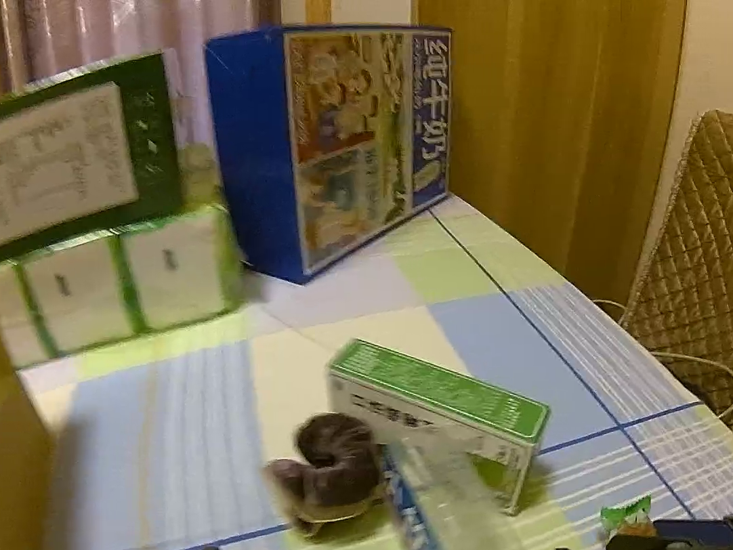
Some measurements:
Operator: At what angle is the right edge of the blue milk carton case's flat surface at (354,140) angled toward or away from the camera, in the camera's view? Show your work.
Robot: Normal (right, down, forward): [0.82, 0.23, -0.53]
Result: 54° away from the camera
